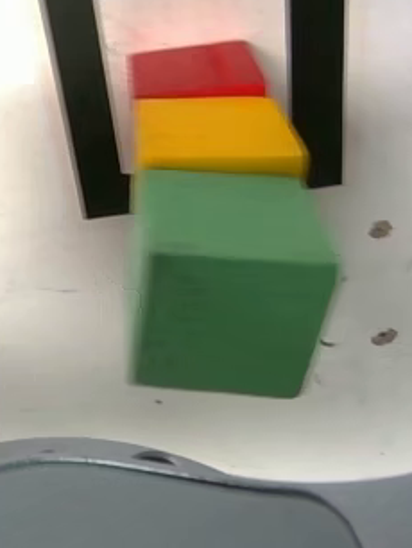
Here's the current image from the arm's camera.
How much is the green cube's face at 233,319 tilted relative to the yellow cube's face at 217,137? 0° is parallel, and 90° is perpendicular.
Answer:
88 deg.
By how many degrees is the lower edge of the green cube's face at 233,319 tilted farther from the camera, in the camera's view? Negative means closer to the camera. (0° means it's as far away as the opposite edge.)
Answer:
38
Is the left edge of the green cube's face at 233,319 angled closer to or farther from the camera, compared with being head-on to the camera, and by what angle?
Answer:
Closer to the camera by 8 deg.
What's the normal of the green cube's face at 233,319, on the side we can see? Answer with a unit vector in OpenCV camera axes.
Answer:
x=0.08, y=0.57, z=-0.82
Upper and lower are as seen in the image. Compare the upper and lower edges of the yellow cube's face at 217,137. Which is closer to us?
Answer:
The lower edge.
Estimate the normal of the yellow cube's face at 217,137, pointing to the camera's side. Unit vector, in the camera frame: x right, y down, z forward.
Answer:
x=0.07, y=-0.80, z=-0.59
